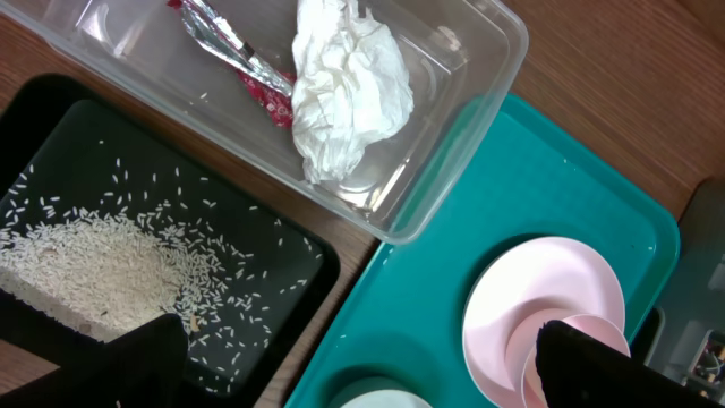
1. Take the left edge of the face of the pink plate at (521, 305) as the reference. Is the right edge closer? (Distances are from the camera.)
No.
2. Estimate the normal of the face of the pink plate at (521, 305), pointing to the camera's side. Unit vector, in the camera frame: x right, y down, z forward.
x=0.19, y=0.06, z=-0.98
